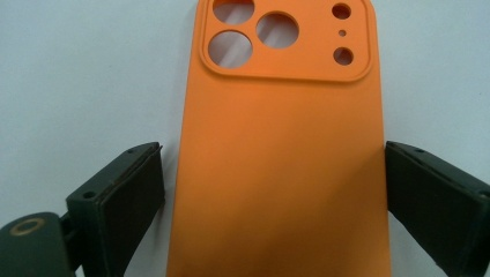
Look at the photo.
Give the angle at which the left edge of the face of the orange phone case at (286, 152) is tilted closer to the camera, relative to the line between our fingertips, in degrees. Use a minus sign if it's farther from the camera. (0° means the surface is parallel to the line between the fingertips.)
1
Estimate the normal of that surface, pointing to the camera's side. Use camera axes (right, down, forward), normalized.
x=0.02, y=-0.17, z=-0.99
